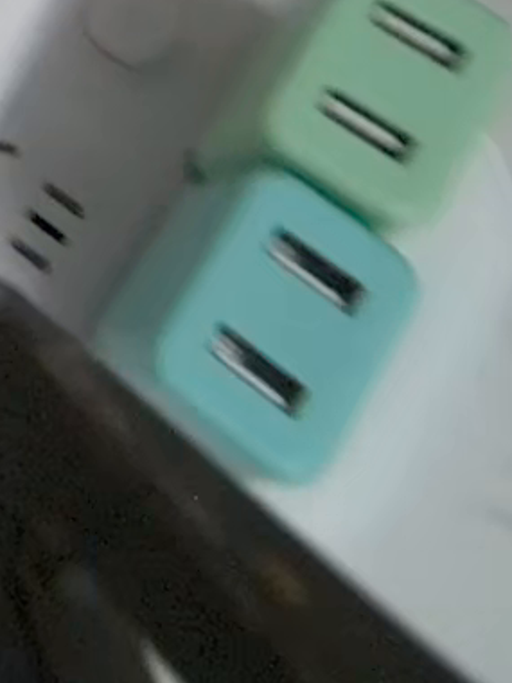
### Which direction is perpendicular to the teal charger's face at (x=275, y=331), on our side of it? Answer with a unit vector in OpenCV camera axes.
[0.34, -0.08, -0.94]

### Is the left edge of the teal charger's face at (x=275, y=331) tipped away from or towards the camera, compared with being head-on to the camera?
Towards.

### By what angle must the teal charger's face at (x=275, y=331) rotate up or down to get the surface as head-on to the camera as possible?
Turn it down by 5 deg.

